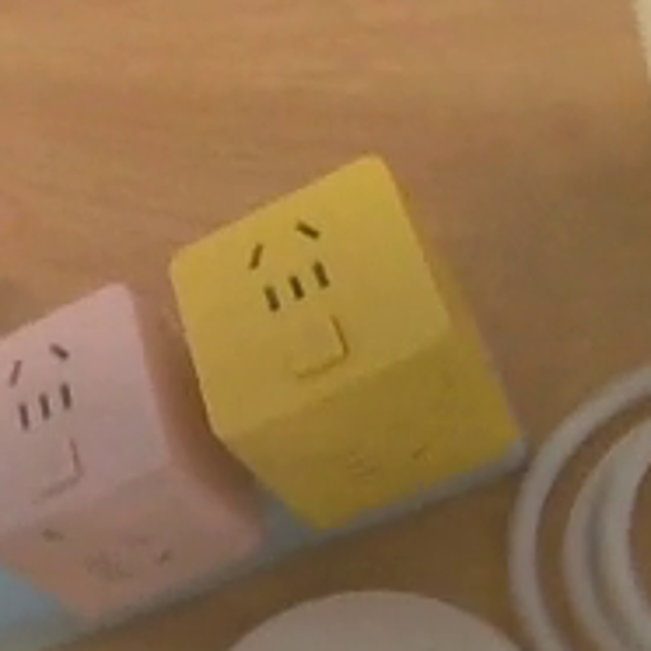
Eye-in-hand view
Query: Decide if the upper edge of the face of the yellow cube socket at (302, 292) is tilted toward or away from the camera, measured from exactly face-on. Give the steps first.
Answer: Normal (right, down, forward): x=-0.36, y=-0.49, z=-0.79
Result: away from the camera
